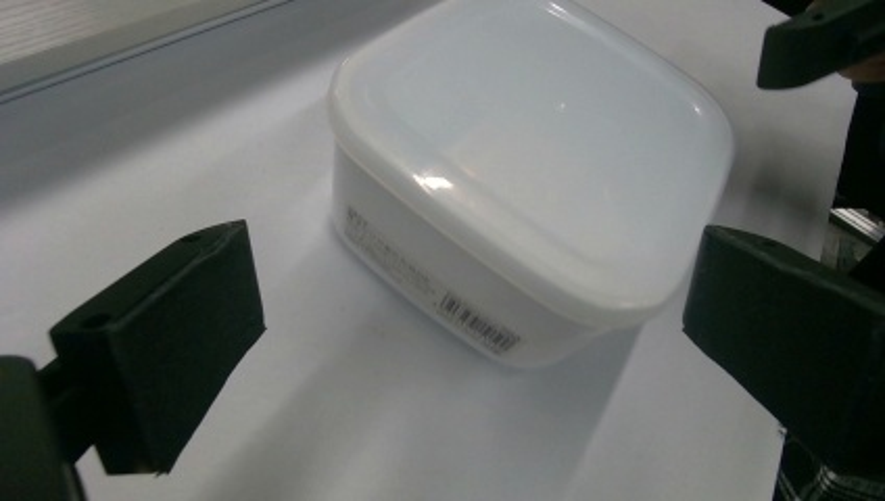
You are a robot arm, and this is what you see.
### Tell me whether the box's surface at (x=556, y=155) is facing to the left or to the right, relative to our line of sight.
To the right.

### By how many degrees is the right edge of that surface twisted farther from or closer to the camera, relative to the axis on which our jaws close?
15 deg farther from the camera.

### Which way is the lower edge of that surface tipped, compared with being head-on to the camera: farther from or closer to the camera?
Closer to the camera.

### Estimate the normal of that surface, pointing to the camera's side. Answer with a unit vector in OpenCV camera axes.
(0.25, -0.49, -0.84)

